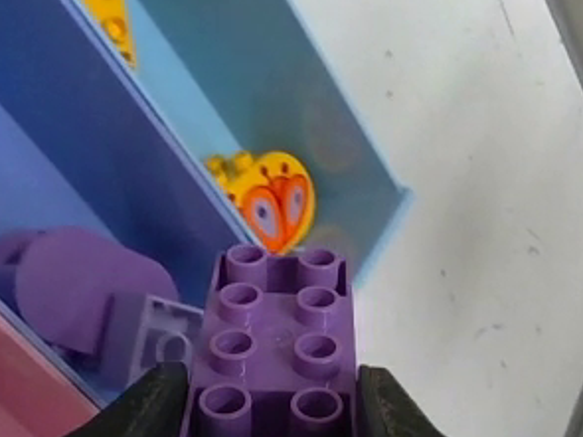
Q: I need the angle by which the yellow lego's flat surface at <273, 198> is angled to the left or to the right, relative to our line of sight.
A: 44° to the right
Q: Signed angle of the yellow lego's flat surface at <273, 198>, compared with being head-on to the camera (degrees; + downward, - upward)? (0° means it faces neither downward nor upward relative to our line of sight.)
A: -6
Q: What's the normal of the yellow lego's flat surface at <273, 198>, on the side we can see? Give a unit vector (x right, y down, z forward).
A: [0.71, -0.05, -0.70]
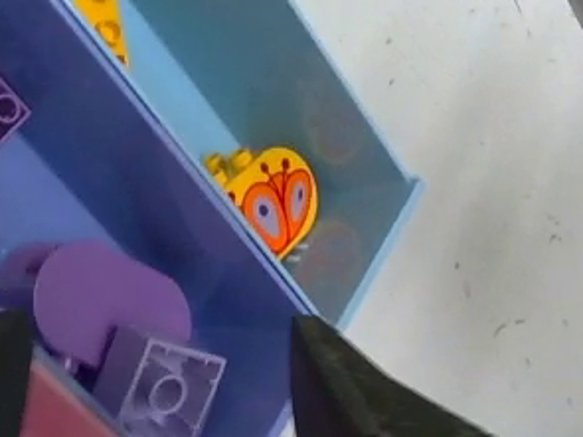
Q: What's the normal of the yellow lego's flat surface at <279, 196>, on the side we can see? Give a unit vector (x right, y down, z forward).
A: [0.71, -0.07, -0.70]
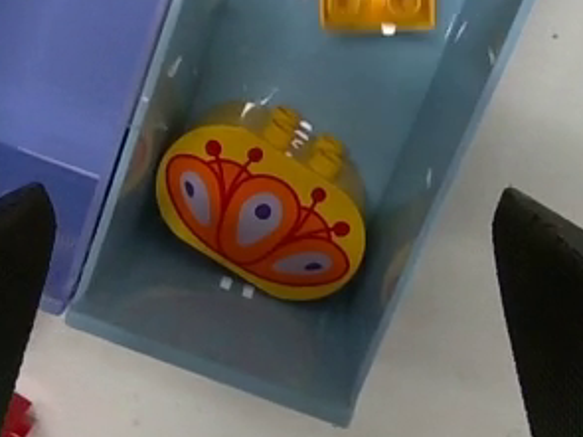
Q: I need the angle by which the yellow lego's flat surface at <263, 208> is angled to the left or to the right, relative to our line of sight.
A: 8° to the left
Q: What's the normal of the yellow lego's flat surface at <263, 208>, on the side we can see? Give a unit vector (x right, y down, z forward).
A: [-0.10, 0.34, -0.94]
